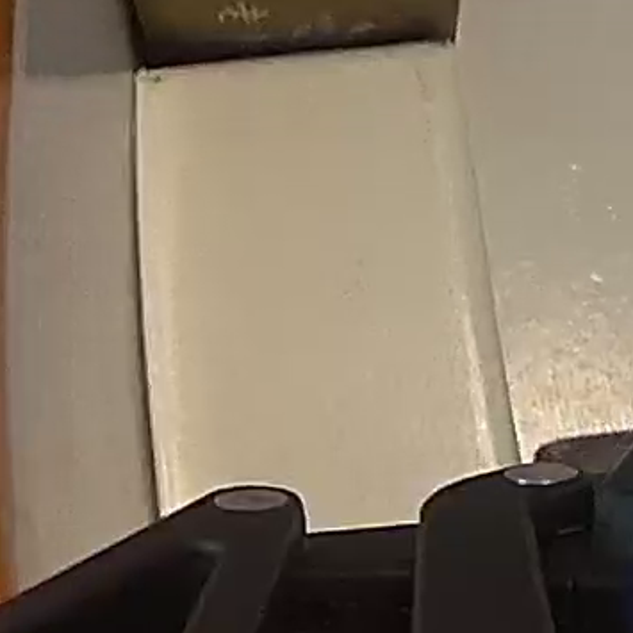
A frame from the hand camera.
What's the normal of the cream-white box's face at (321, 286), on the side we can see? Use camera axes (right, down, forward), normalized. x=-0.07, y=-0.29, z=-0.95
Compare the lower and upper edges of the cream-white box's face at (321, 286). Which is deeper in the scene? The upper edge.
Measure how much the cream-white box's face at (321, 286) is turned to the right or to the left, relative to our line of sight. 4 deg to the left.
